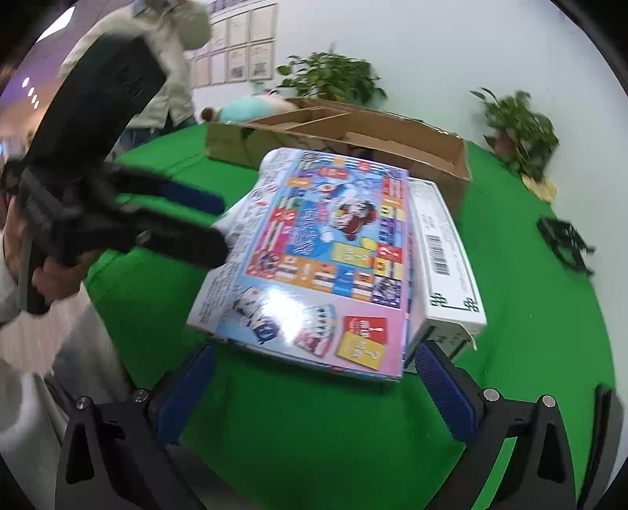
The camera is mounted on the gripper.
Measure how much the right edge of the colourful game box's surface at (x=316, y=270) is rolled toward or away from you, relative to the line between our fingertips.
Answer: 1 degree away
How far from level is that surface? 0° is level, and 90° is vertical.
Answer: 11 degrees
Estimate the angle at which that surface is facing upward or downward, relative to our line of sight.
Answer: 32 degrees up
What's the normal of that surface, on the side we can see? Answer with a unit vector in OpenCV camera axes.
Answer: [0.03, -0.59, -0.81]
